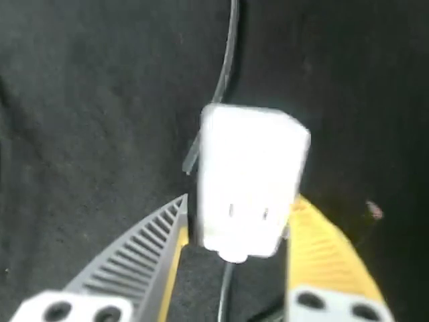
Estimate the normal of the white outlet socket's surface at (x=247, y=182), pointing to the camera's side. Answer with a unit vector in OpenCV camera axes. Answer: [-0.08, 0.31, -0.95]
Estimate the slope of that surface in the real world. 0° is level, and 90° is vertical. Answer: 6°
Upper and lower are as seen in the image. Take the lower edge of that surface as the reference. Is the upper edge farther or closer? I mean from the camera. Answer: closer
